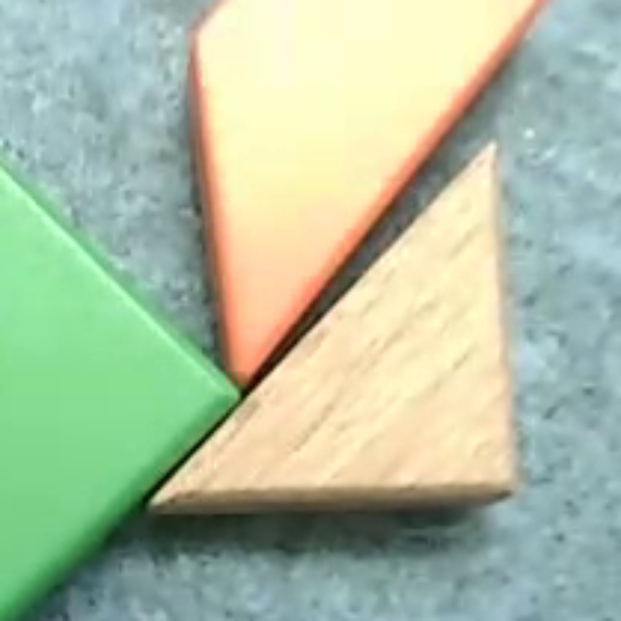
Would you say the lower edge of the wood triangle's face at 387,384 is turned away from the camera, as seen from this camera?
No

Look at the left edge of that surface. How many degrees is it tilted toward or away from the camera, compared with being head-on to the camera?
Toward by 14 degrees

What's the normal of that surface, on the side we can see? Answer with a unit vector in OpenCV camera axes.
(0.18, -0.32, -0.93)

